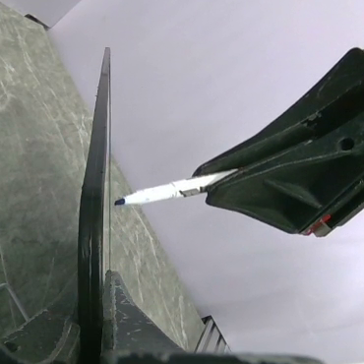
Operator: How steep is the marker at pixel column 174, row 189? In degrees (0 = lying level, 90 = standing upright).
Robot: 45°.
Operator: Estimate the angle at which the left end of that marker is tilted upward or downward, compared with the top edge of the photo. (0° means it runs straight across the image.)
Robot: 14° down.
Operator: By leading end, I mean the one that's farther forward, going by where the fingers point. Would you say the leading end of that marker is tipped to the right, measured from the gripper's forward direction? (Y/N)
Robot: Y
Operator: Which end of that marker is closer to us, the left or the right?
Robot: Left.
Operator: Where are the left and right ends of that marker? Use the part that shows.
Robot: column 114, row 204 and column 237, row 173
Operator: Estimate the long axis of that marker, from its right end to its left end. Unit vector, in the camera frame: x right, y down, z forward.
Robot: [-0.86, 0.21, -0.46]
